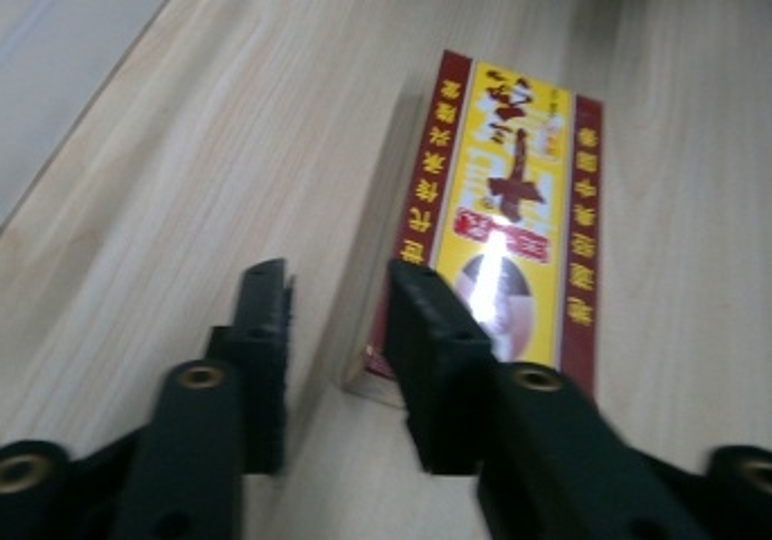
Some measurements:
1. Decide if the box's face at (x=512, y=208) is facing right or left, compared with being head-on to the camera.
right
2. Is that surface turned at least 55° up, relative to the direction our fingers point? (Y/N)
N
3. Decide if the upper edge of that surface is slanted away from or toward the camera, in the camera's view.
away
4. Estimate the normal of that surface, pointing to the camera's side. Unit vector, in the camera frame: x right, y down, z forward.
[0.29, -0.42, -0.86]
